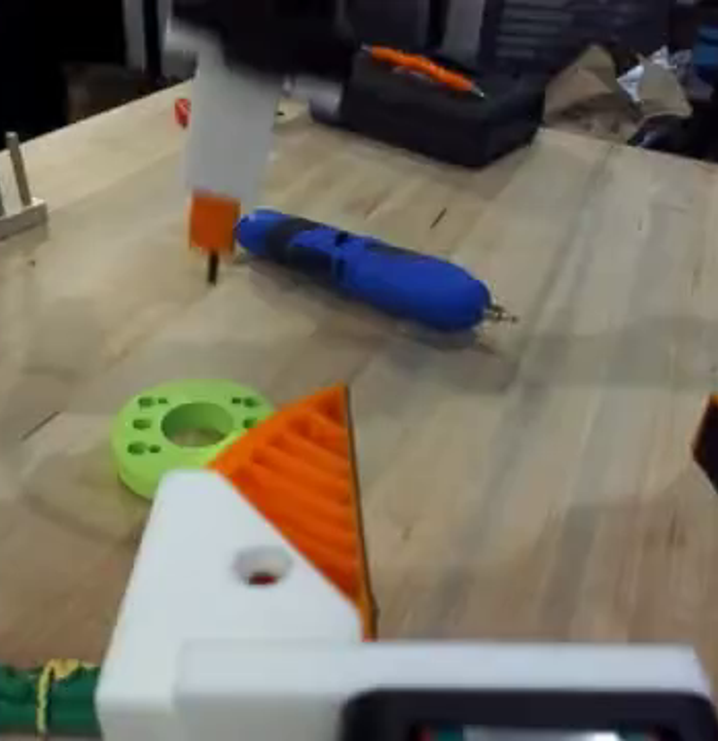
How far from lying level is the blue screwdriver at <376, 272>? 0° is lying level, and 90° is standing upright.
1 degree.

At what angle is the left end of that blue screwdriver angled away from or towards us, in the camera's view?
Away by 27 degrees.

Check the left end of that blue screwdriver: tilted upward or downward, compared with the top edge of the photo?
Up.

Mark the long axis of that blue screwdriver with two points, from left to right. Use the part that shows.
<238, 224> and <513, 319>

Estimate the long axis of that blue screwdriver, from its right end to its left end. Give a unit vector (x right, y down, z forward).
[-0.84, -0.35, 0.41]

